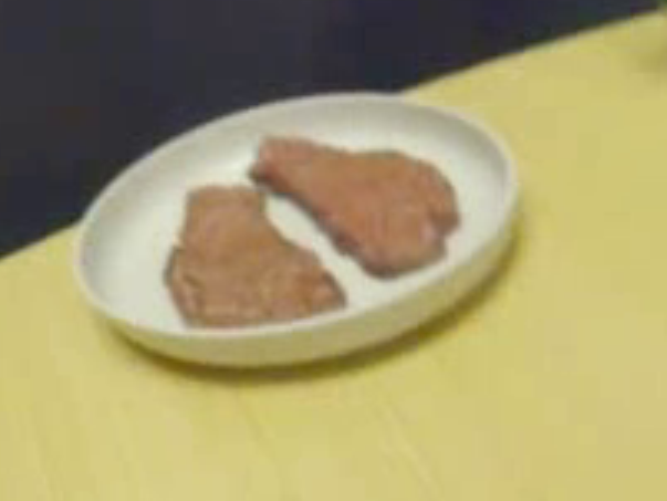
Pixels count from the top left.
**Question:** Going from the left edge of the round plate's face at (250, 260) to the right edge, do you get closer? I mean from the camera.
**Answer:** yes

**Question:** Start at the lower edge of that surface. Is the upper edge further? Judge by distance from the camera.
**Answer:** yes

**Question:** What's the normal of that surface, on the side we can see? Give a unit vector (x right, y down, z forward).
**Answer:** x=-0.27, y=-0.77, z=-0.58

